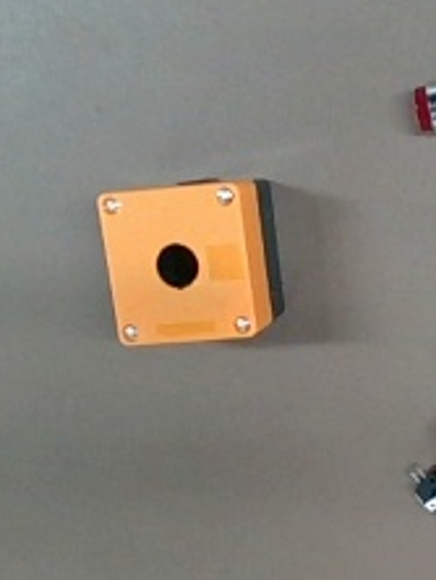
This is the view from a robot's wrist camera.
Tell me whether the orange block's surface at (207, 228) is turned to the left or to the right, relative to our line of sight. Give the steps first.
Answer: Normal (right, down, forward): (-0.27, 0.15, -0.95)
Result: To the left.
